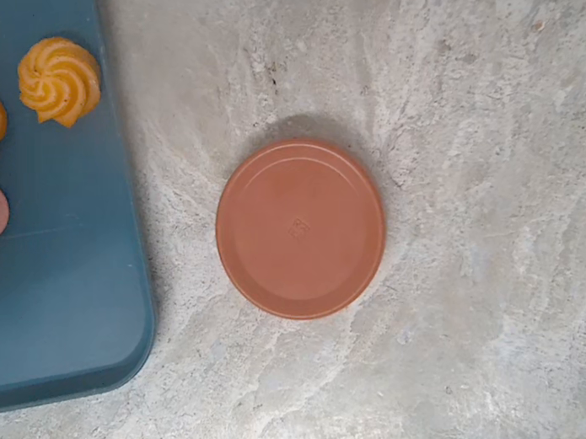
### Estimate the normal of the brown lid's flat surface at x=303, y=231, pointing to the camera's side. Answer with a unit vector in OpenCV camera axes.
(-0.08, 0.09, -0.99)

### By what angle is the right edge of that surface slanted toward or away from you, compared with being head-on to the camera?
Toward by 3 degrees.

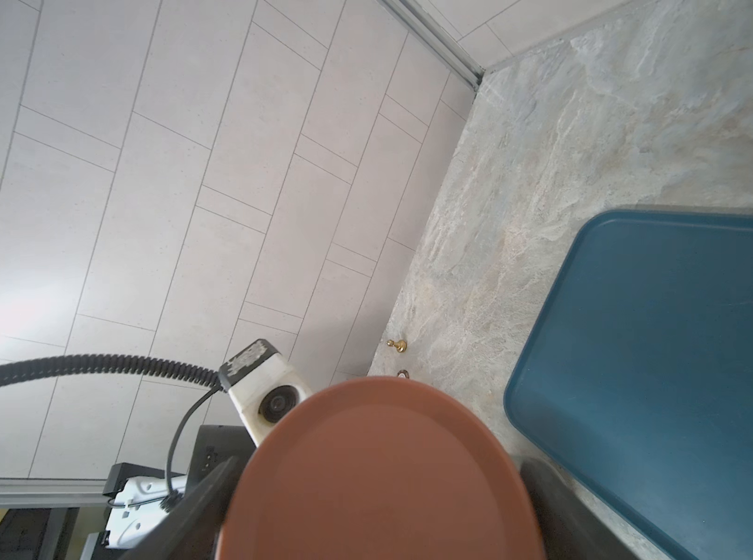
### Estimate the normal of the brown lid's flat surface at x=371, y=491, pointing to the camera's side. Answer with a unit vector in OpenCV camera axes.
(0.02, -0.54, -0.84)

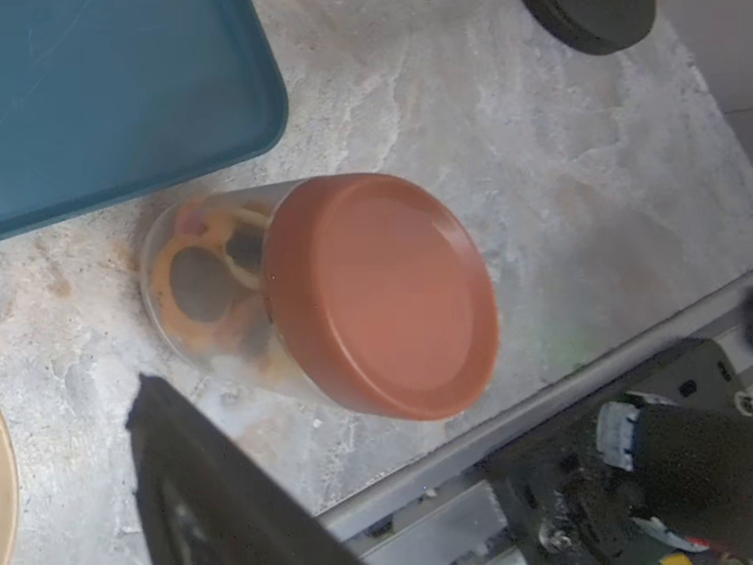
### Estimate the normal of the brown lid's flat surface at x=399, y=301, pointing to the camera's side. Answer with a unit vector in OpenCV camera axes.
(0.77, -0.02, -0.64)

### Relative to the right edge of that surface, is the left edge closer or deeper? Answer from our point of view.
Closer.

